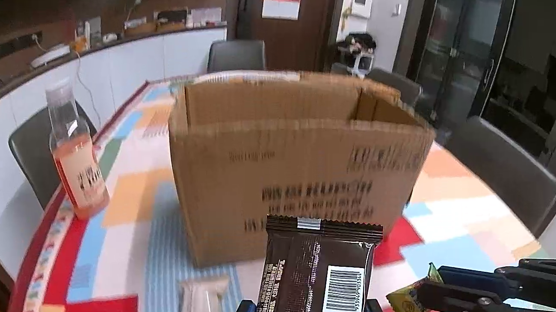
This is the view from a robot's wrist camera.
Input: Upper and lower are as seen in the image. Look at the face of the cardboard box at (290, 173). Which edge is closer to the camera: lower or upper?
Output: the upper edge
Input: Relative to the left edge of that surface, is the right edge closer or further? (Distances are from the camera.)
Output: further
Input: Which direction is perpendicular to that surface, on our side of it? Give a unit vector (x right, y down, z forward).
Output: x=0.23, y=0.50, z=-0.84
